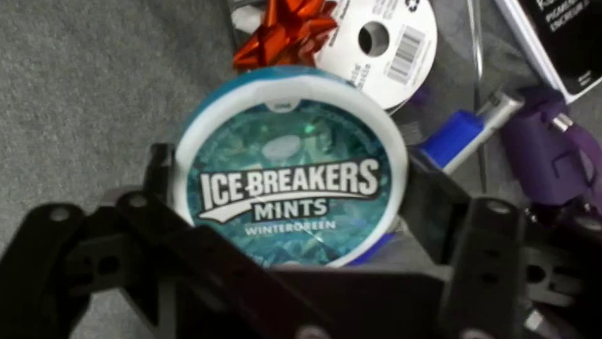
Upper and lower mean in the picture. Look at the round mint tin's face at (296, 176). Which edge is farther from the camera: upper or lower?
lower

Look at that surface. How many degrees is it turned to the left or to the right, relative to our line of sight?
11 degrees right

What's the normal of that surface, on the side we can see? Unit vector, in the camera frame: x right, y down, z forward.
[0.18, 0.39, -0.90]

